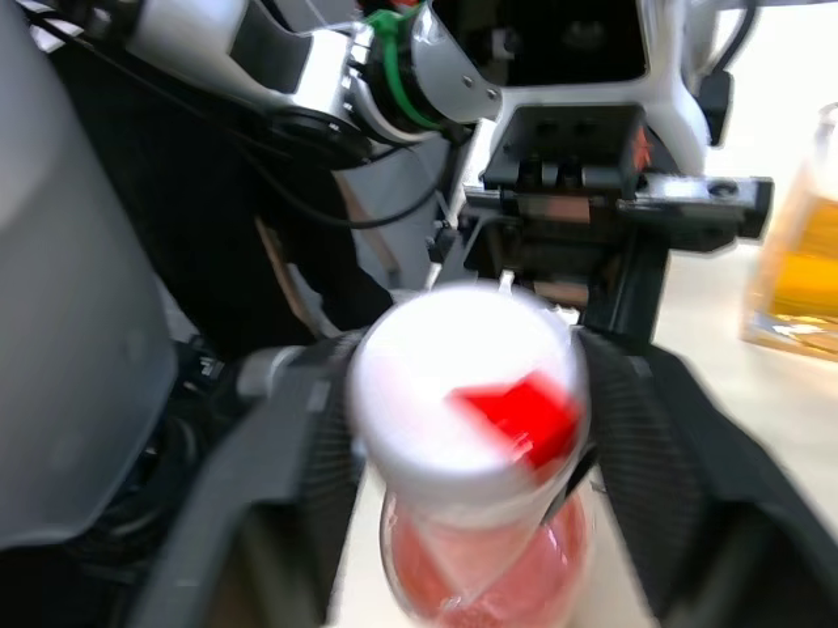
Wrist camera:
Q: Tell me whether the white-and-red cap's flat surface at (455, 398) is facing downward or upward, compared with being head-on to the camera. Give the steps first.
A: Normal (right, down, forward): [-0.07, -0.56, -0.83]
Result: up
